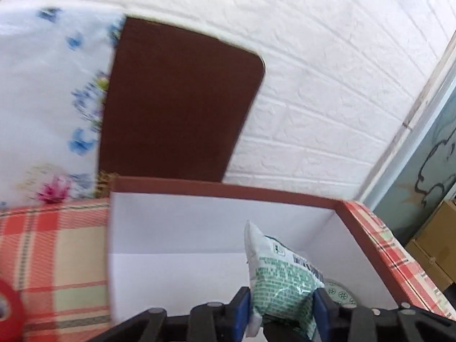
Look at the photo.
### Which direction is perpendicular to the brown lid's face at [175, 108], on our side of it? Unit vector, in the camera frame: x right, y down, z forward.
x=0.43, y=0.50, z=-0.75

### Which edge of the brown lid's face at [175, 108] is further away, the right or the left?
the right edge

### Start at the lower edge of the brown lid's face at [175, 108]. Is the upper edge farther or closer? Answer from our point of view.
closer

